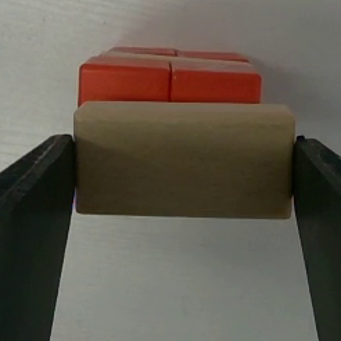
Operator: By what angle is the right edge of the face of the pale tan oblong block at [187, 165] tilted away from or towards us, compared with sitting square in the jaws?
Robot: 2 degrees away from us
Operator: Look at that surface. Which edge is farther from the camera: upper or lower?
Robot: the lower edge
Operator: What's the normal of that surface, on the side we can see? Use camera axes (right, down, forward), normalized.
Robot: (-0.01, 0.34, -0.94)
